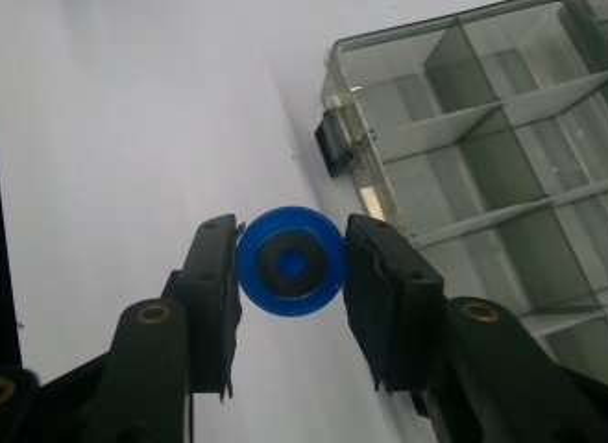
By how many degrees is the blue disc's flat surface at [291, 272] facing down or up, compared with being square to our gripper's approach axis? 14 degrees up
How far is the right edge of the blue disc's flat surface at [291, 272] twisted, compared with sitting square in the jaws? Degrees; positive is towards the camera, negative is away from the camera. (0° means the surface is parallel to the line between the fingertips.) 2
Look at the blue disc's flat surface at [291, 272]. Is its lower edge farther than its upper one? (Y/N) Y
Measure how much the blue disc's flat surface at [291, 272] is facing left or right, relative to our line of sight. 3 degrees right
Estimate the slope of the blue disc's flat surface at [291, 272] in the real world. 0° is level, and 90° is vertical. 19 degrees
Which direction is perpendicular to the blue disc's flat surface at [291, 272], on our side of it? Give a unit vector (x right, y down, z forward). (0.08, 0.07, -0.99)
